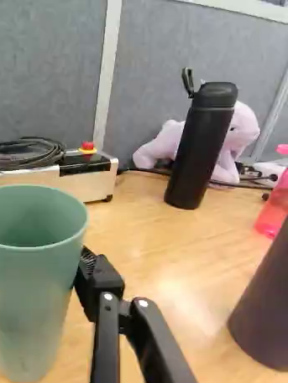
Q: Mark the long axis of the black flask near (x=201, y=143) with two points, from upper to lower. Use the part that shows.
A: (x=223, y=65) and (x=180, y=208)
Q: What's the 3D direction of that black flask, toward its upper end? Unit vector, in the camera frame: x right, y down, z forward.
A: (0.16, -0.92, -0.35)
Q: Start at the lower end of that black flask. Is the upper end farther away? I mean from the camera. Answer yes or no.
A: No
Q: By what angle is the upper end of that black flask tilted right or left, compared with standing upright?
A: Left by 3°
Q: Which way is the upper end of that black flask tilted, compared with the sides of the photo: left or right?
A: Right
